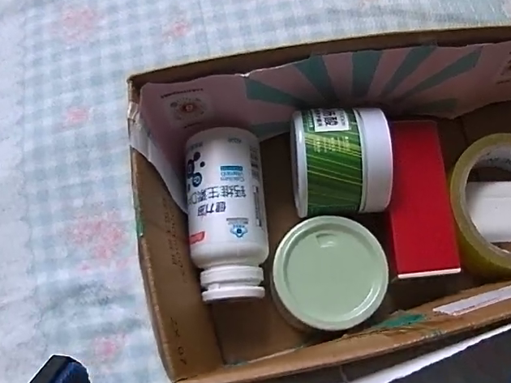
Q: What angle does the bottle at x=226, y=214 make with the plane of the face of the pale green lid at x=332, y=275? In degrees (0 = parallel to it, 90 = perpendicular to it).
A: 6 deg.
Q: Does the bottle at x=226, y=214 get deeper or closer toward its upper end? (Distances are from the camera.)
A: Deeper.
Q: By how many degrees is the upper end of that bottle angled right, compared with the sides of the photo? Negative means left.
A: -3
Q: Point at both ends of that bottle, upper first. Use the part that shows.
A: x=222, y=127 and x=232, y=301
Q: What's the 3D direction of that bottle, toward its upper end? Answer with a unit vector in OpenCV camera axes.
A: x=-0.06, y=-0.97, z=0.25
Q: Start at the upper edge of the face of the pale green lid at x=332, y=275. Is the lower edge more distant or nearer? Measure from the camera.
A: Nearer.
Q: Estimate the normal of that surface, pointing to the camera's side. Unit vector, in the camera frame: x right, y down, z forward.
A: x=-0.01, y=-0.35, z=-0.94
